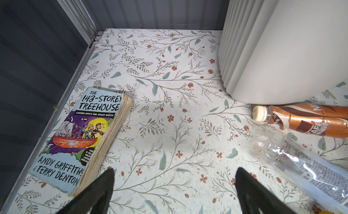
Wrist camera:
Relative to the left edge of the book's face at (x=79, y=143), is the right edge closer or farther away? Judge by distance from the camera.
closer

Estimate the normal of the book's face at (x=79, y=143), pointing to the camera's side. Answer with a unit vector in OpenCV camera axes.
[-0.14, -0.49, -0.86]

